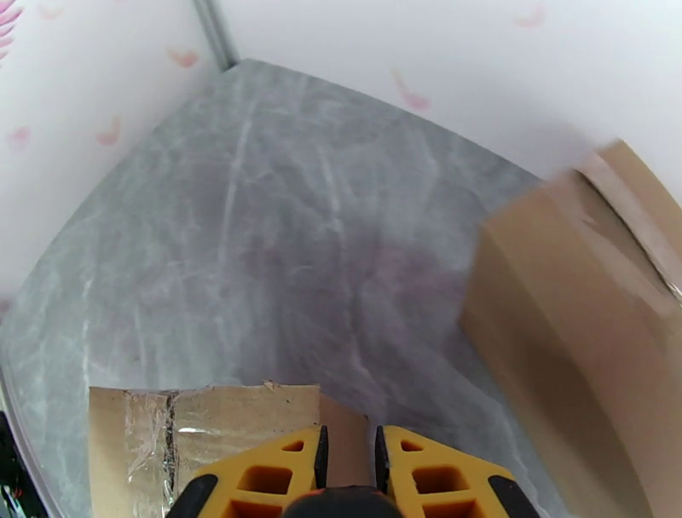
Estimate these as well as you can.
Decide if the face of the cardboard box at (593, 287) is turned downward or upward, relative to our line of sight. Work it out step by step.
Normal (right, down, forward): x=-0.34, y=-0.35, z=-0.87
Result: Up.

